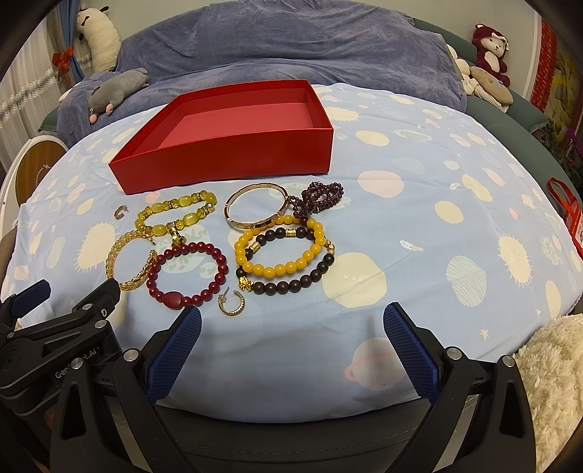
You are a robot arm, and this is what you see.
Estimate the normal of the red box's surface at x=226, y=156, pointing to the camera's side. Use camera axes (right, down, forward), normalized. x=0.05, y=0.79, z=-0.61
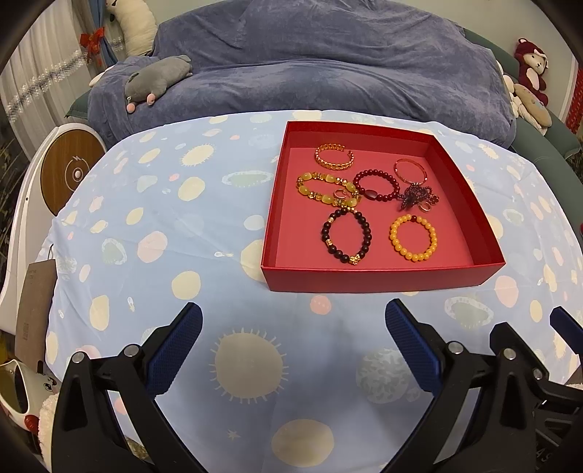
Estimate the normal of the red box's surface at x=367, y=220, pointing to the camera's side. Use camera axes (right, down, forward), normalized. x=-0.05, y=-0.57, z=-0.82
